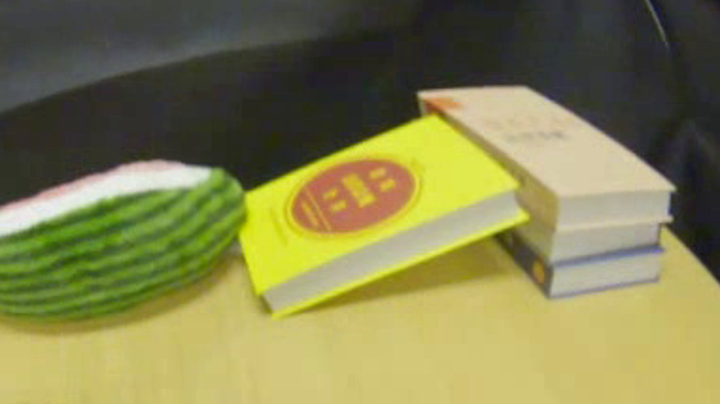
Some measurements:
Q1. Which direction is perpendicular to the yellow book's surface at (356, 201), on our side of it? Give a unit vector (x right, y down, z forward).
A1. [-0.33, -0.75, -0.57]

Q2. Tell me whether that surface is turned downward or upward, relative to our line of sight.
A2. up

